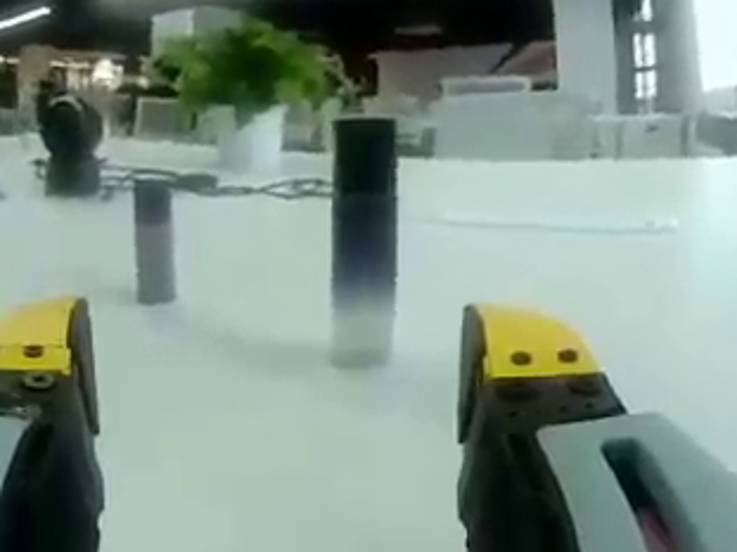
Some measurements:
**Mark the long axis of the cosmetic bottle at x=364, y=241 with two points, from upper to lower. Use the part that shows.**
x=362, y=116 and x=363, y=366

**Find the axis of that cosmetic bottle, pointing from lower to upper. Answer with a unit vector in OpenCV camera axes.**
[-0.01, -0.94, -0.35]

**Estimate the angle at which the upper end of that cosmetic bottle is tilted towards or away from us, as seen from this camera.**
Towards us by 17°.

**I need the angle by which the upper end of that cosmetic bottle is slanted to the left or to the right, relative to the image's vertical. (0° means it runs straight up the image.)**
0°.

